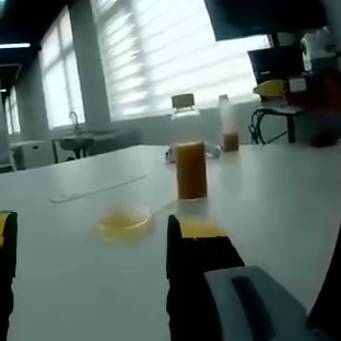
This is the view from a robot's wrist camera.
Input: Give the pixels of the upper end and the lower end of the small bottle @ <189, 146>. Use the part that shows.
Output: <182, 94> and <193, 199>
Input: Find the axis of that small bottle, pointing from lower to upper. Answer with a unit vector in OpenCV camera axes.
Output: (-0.10, -0.98, -0.19)
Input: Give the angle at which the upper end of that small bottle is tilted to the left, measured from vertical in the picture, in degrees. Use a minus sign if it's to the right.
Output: 6
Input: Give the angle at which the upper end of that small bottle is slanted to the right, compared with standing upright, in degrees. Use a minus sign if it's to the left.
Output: 0
